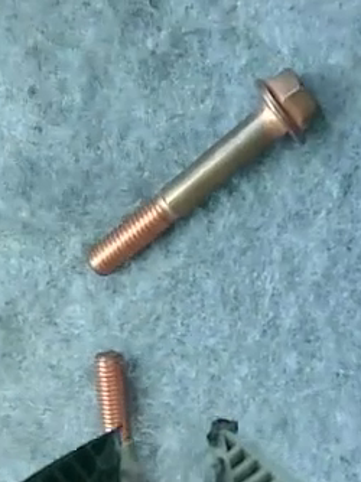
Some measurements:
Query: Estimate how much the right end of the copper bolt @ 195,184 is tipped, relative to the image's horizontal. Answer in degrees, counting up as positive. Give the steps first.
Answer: Ends: right 309,91; left 92,268
Result: 39
